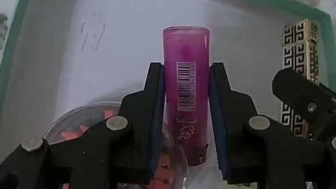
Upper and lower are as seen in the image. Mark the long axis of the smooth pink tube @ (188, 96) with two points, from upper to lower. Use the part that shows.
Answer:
(184, 26) and (192, 165)
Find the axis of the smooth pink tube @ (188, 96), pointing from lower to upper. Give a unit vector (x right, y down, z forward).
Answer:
[-0.06, -0.94, -0.34]
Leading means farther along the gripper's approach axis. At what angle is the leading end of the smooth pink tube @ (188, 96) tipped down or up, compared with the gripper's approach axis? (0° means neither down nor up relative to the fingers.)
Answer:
75 deg up.
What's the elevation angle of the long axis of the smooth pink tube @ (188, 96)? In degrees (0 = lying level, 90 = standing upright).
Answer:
24 deg.
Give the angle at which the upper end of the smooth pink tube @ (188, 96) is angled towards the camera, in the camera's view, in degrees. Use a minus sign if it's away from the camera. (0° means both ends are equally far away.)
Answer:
22
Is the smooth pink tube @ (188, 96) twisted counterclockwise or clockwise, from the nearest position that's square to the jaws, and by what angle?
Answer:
4 deg counterclockwise.
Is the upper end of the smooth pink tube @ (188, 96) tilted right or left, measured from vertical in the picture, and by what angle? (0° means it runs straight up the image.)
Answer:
3 deg left.
